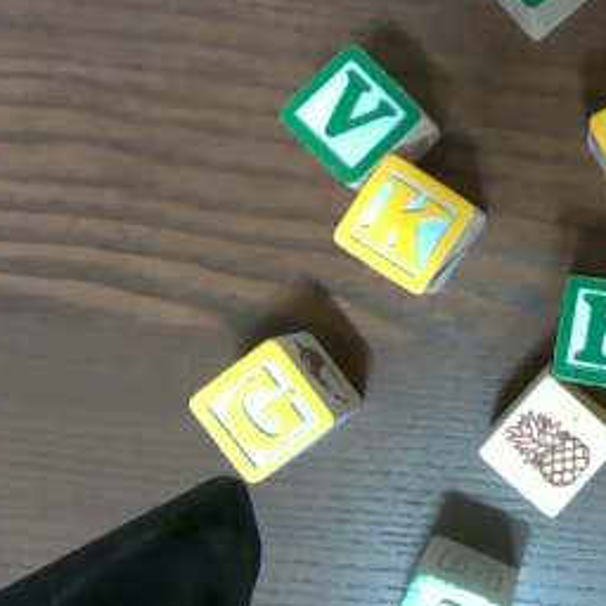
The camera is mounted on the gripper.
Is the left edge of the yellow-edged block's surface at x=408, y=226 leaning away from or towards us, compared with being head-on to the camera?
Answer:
away from us
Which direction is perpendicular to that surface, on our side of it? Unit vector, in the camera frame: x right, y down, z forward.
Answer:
(-0.32, 0.05, -0.95)
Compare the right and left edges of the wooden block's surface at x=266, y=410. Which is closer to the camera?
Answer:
the right edge
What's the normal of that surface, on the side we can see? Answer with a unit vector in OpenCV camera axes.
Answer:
(-0.32, 0.03, -0.95)
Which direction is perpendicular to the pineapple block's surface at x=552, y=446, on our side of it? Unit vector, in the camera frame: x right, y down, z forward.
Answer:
(-0.32, 0.04, -0.94)
